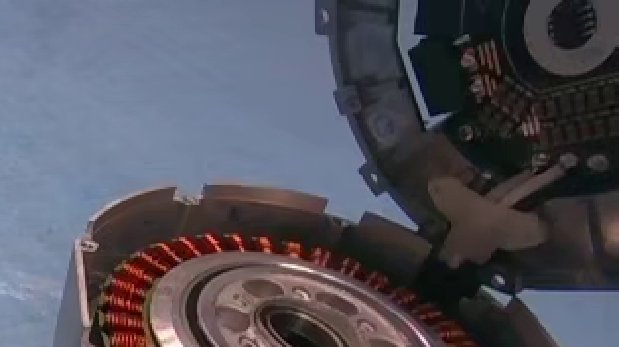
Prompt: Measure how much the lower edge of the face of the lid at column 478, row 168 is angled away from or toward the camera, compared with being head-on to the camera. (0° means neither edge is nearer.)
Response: Away from the camera by 15°

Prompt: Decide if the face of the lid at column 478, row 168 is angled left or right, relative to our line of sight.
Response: Left

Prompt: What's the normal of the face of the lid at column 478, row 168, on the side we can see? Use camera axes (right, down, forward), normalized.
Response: [-0.66, 0.24, -0.72]

